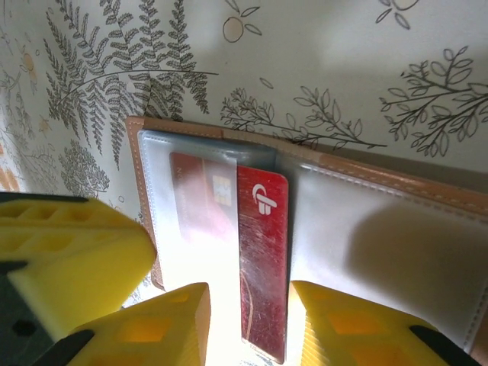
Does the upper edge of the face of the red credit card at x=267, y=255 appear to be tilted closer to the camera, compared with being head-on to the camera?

yes

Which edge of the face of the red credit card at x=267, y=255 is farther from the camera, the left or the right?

the left edge

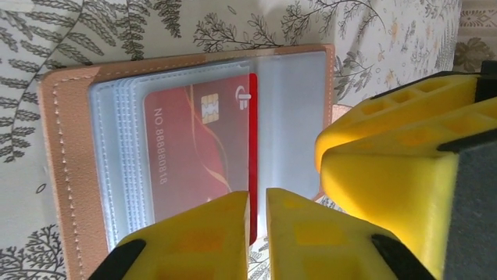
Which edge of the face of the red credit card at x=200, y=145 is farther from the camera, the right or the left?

the right edge

